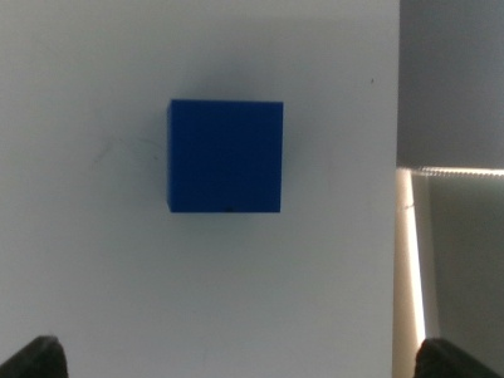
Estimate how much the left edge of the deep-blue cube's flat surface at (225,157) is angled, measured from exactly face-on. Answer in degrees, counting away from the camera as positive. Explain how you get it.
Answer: Normal (right, down, forward): [0.14, 0.01, -0.99]
Result: -6
